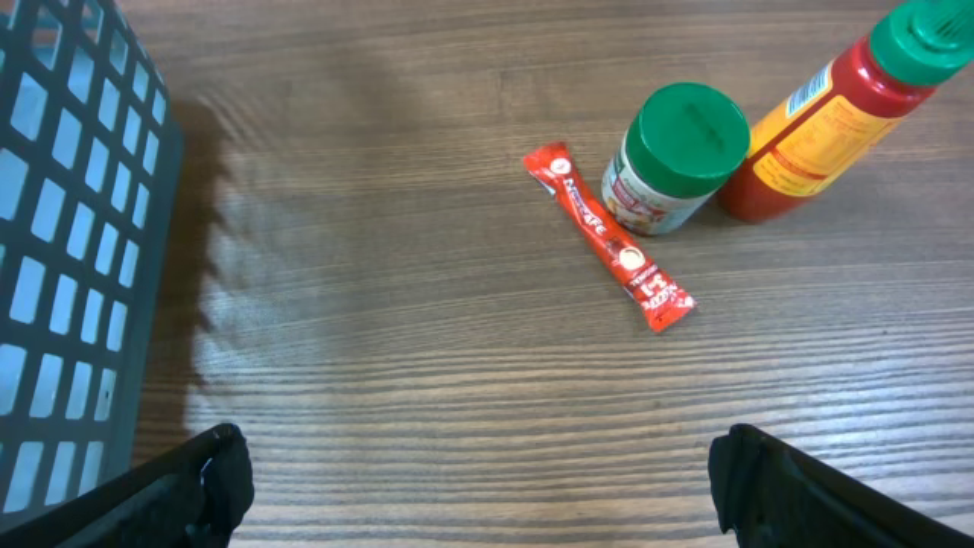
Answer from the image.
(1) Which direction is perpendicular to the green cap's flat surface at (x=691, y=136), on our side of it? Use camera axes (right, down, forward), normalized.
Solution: [-0.02, -0.27, -0.96]
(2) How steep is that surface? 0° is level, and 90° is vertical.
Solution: 4 deg
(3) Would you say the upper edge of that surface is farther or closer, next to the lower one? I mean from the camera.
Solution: farther
